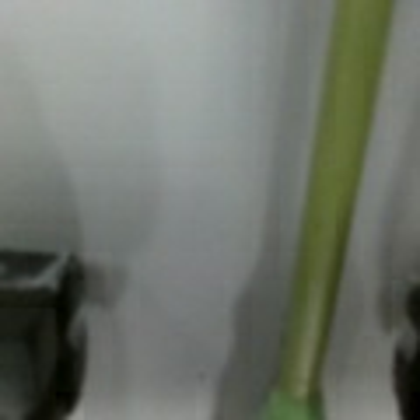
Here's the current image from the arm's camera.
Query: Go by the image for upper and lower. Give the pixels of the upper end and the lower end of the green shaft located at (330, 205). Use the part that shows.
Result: (367, 0) and (297, 397)
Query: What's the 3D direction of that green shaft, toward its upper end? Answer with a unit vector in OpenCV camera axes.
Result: x=0.10, y=-0.95, z=-0.29
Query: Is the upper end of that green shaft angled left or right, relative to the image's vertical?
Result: Right.
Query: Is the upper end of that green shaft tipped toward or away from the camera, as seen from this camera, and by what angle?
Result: Toward by 16°.
